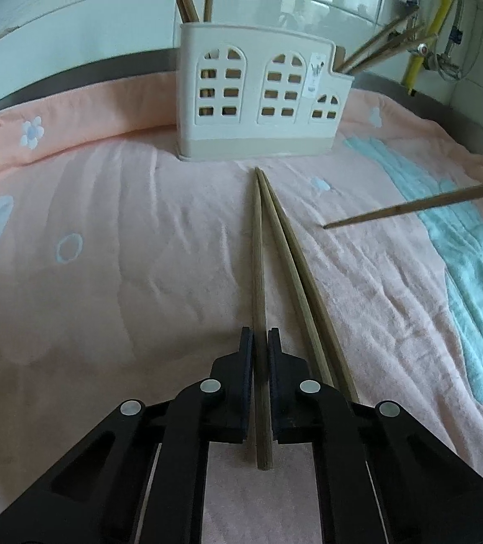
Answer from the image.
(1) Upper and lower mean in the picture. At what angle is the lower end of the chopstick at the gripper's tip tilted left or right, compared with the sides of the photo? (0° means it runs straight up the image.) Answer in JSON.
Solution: {"direction": "right", "degrees": 2}
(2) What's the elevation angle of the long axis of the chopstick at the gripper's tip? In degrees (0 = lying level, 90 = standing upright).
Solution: 0°
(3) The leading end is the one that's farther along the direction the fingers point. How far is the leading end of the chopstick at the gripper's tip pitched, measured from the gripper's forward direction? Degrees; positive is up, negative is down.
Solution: 36
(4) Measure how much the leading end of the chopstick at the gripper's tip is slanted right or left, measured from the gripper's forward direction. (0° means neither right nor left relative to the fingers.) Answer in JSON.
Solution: {"direction": "left", "degrees": 2}
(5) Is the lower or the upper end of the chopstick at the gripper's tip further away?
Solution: upper
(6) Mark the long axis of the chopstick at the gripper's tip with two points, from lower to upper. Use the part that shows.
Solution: (264, 469) and (256, 178)
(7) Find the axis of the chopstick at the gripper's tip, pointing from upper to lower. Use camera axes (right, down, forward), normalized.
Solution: x=-0.02, y=0.79, z=-0.62
